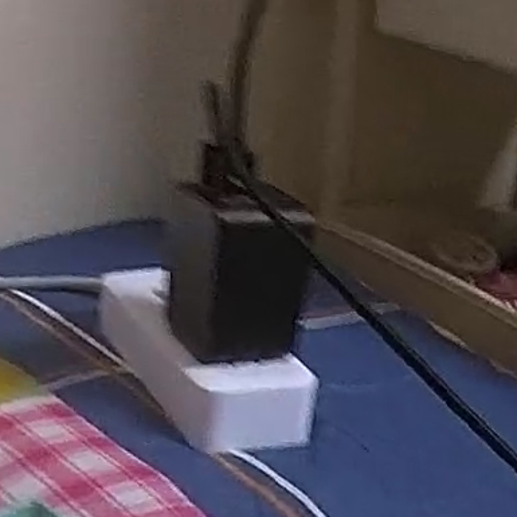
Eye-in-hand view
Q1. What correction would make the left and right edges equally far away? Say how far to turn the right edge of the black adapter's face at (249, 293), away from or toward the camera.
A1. Turn it 27 degrees toward the camera

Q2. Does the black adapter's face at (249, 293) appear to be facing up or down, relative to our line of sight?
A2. Down

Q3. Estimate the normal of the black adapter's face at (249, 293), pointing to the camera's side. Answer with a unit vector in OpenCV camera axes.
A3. (0.41, 0.39, -0.82)

